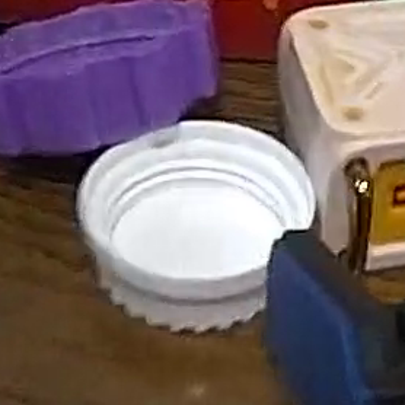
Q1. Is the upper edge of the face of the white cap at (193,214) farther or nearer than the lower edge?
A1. Farther

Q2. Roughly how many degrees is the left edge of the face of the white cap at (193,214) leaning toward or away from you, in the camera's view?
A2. 1 degree toward

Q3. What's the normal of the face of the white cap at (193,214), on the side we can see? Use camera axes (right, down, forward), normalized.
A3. (0.01, -0.69, -0.72)

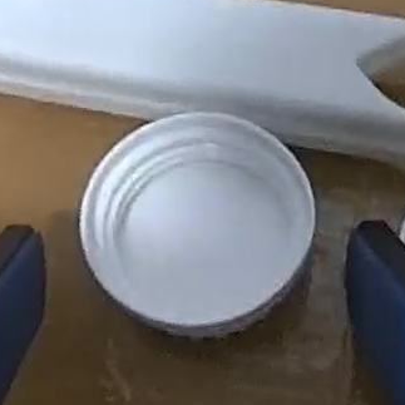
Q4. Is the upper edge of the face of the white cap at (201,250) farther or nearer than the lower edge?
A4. Farther

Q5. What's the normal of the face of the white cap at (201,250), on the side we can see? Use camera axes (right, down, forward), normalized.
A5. (-0.17, -0.32, -0.93)

